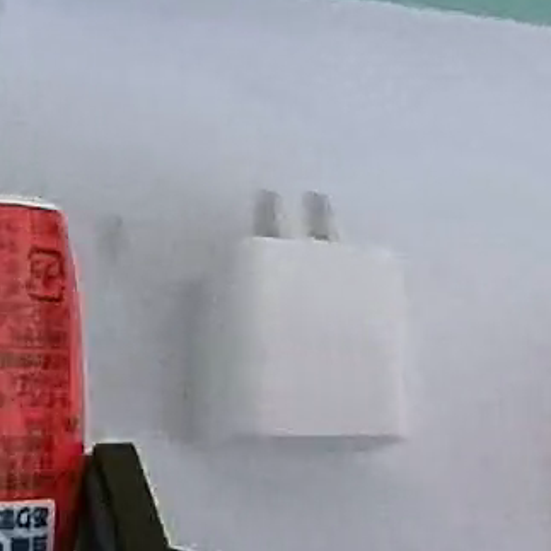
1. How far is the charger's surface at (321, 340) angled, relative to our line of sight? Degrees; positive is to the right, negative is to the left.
23
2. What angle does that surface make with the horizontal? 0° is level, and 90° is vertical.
1°.
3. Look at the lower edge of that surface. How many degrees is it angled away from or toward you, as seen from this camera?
16° toward.
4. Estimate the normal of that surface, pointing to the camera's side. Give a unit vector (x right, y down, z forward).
(0.34, -0.31, -0.89)
